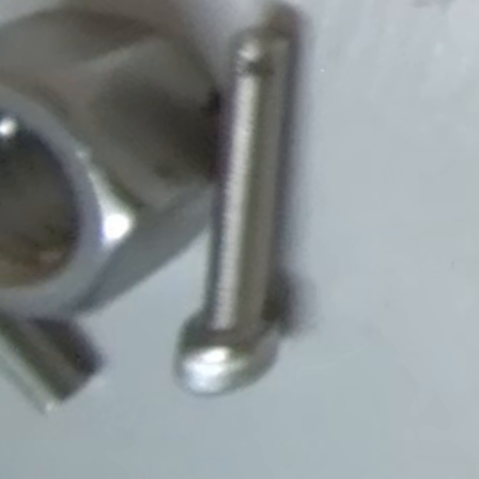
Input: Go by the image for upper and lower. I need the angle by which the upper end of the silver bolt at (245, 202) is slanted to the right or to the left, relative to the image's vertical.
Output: 6 degrees right.
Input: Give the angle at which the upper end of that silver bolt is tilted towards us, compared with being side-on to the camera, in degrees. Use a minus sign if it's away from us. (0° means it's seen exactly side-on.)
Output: 33
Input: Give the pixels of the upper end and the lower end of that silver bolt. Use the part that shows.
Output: (262, 27) and (226, 393)
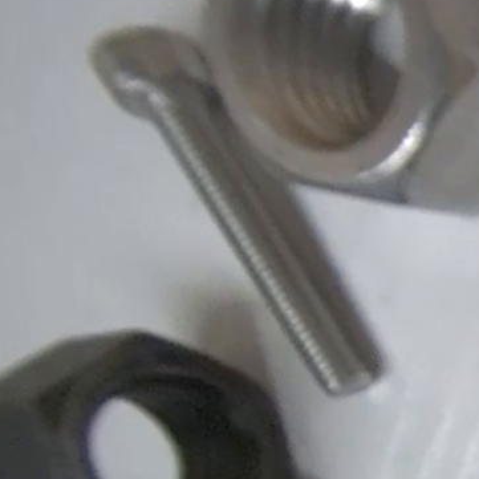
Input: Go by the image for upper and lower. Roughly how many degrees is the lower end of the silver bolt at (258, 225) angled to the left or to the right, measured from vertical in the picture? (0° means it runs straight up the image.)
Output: 33 degrees right.
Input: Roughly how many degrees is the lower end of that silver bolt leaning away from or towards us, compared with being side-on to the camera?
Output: 23 degrees towards.
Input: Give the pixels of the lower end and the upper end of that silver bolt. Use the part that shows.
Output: (364, 388) and (129, 26)
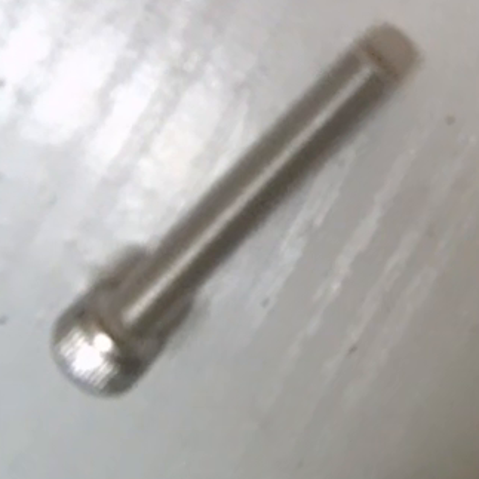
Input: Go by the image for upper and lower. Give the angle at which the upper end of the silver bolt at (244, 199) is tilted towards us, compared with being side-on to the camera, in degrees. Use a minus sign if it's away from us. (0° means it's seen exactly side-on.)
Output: 23
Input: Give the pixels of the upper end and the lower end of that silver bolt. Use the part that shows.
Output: (404, 36) and (69, 377)
